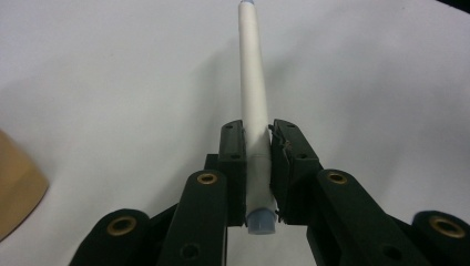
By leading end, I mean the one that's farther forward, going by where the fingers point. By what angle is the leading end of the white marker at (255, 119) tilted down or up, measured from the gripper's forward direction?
Up by 43°.
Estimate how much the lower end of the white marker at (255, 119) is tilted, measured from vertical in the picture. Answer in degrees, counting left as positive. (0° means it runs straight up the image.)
-5
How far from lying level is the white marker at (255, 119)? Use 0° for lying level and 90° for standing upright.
0°.
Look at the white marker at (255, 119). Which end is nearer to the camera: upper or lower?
Lower.
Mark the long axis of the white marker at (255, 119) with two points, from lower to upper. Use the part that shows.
(264, 234) and (245, 0)
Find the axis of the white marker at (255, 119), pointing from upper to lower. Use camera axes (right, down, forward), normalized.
x=0.03, y=0.87, z=-0.49
